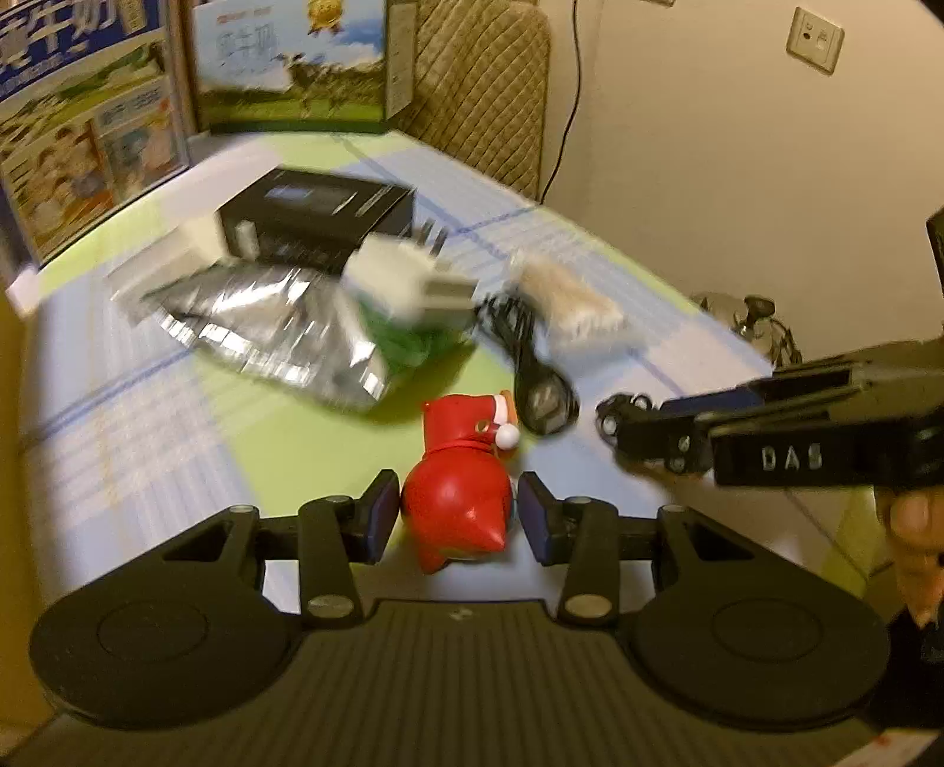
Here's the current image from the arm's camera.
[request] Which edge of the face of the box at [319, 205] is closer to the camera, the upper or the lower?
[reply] lower
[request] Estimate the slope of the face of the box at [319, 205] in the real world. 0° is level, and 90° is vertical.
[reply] 2°
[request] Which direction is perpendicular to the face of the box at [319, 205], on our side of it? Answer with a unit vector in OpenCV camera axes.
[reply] [0.09, -0.60, -0.80]
